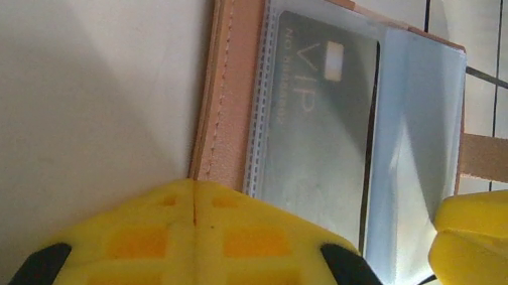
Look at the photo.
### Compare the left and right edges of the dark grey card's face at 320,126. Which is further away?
Right

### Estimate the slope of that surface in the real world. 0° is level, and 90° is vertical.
1 degree

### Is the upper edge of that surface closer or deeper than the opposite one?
Closer

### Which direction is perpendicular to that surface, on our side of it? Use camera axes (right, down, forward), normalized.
[0.72, 0.17, -0.68]

